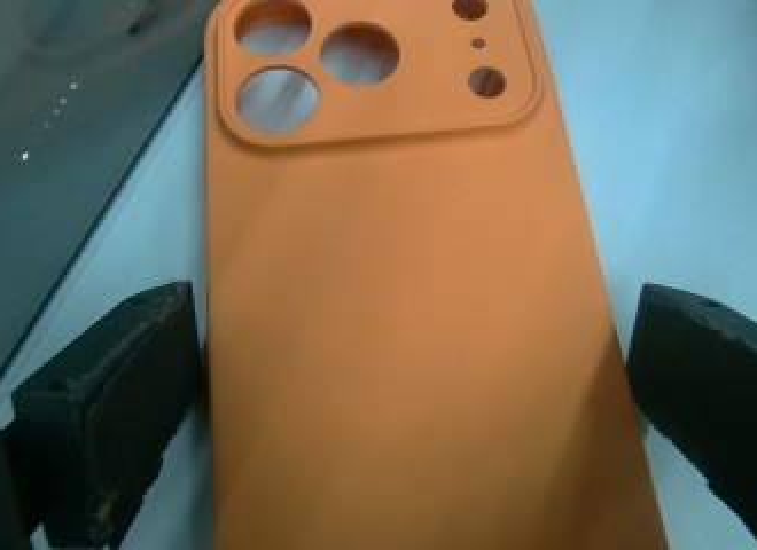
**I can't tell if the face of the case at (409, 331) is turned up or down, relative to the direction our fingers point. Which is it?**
up

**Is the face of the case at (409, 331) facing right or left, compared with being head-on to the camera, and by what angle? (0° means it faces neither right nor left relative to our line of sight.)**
5 degrees right

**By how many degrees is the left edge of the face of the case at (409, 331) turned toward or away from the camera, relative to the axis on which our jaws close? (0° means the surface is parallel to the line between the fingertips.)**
1 degree toward

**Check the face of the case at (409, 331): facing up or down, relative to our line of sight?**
up

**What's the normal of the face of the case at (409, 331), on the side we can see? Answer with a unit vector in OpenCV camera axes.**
[0.03, -0.26, -0.96]

